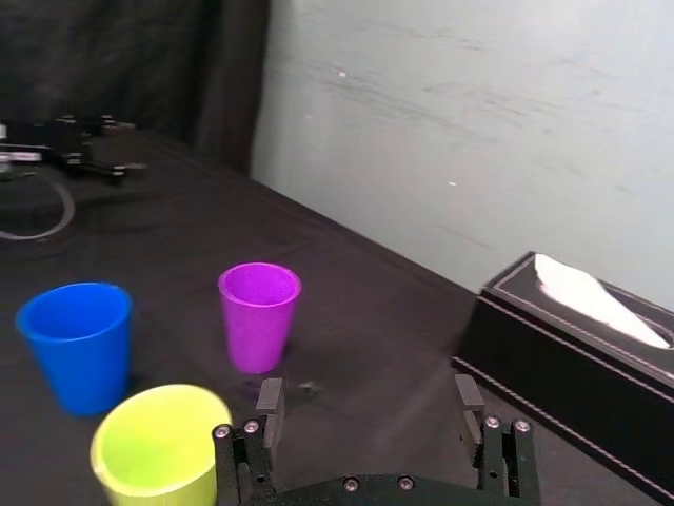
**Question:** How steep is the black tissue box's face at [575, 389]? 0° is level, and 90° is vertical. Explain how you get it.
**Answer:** Normal (right, down, forward): x=-0.67, y=0.26, z=-0.69
Up: x=0.15, y=-0.86, z=-0.48
Result: 90 degrees

